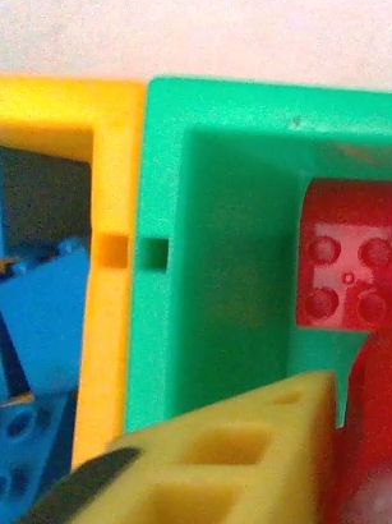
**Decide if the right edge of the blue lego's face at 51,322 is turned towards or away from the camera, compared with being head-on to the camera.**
Towards the camera

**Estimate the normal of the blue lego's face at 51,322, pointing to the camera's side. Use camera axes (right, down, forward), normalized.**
(-0.45, 0.05, -0.89)

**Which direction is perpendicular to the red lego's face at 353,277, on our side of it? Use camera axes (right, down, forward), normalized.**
(-0.38, 0.01, -0.93)

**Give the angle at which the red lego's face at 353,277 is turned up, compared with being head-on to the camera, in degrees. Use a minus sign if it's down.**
-3

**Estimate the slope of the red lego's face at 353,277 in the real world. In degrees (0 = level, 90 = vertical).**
5 deg

